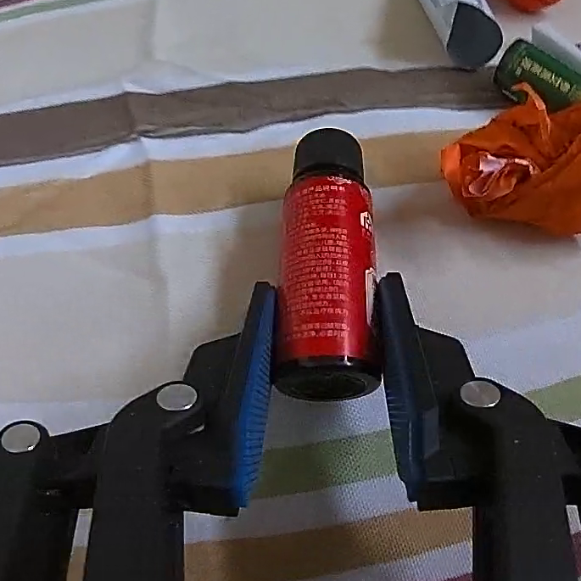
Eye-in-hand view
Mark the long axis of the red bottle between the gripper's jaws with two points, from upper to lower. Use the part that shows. (328, 128) and (329, 401)
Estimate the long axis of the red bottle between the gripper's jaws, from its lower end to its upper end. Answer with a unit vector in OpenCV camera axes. x=0.04, y=-0.87, z=0.48
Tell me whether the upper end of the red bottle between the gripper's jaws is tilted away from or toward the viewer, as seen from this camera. away
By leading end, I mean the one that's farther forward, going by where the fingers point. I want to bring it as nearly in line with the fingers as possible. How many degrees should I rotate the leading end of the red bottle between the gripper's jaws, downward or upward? turn it down by 32 degrees
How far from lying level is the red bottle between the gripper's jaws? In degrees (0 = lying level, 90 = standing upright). 1 degree
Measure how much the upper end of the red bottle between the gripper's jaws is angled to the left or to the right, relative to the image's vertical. 0 degrees
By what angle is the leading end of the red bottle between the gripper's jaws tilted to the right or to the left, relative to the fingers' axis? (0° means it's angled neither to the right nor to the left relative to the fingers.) 0 degrees
